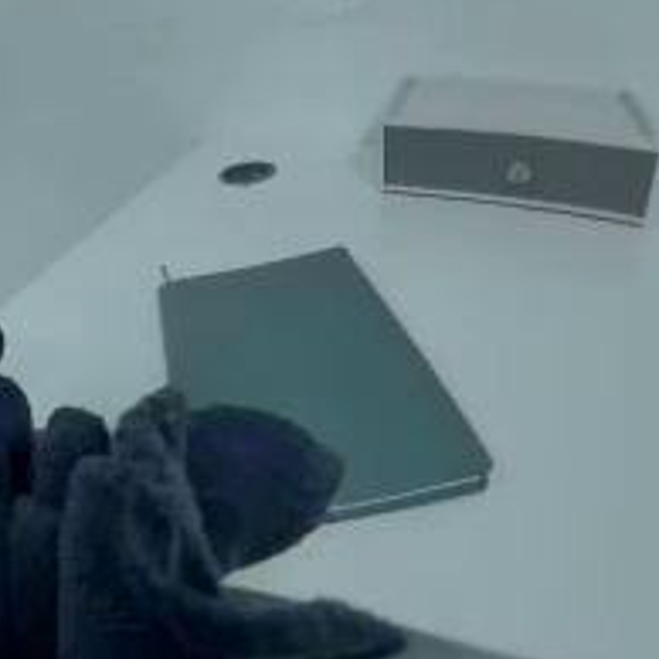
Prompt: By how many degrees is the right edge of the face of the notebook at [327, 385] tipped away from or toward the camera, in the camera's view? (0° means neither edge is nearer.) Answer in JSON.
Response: {"direction": "away", "degrees": 1}

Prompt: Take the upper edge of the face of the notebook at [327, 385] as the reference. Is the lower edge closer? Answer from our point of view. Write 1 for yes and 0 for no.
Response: 1

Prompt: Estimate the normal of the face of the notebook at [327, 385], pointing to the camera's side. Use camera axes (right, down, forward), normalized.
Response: (0.00, -0.78, -0.63)

